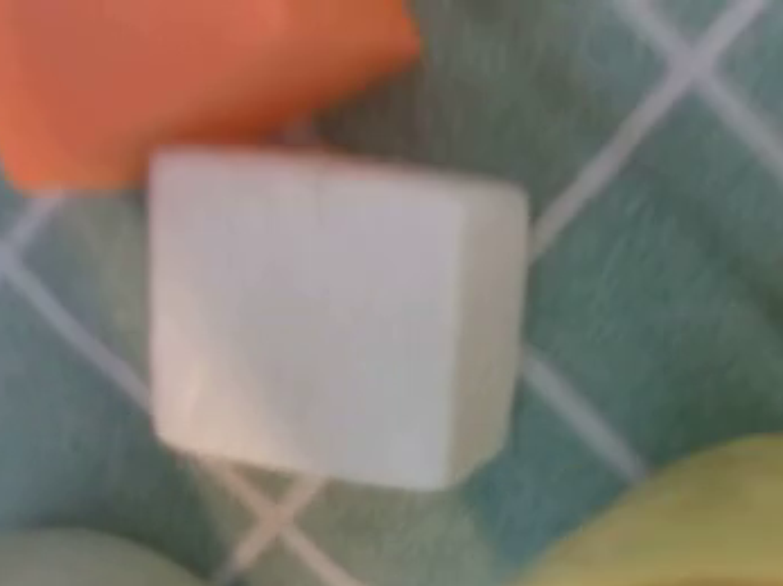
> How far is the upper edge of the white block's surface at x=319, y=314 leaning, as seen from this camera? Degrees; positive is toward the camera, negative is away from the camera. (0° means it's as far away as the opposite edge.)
8
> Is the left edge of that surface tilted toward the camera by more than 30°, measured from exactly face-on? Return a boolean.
False
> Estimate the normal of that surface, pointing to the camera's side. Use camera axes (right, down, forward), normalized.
(-0.33, 0.11, -0.94)
